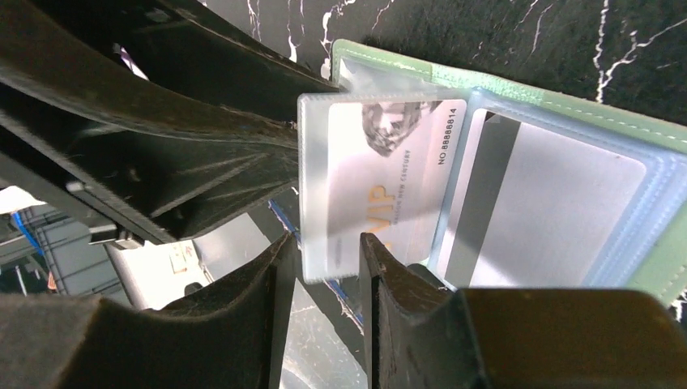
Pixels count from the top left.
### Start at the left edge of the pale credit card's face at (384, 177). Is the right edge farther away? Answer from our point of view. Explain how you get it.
Normal (right, down, forward): [0.31, 0.53, -0.79]
Result: Yes

